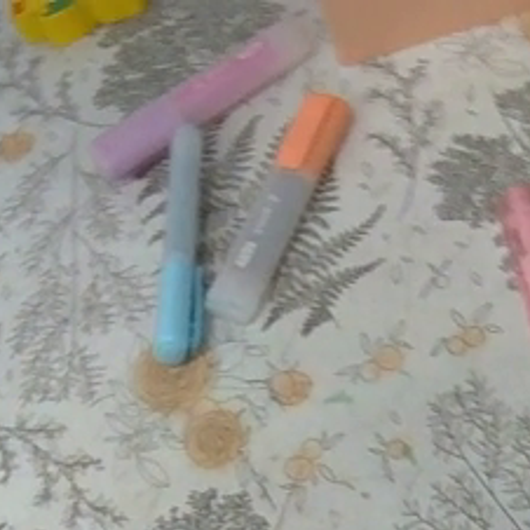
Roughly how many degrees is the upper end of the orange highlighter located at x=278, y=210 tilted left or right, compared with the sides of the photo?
27 degrees right

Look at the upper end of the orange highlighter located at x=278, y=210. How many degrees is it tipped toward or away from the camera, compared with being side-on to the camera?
25 degrees away

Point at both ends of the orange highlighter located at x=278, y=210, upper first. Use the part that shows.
x=335, y=96 and x=223, y=319

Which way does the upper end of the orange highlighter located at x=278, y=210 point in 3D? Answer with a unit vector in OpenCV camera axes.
(0.43, -0.82, 0.37)

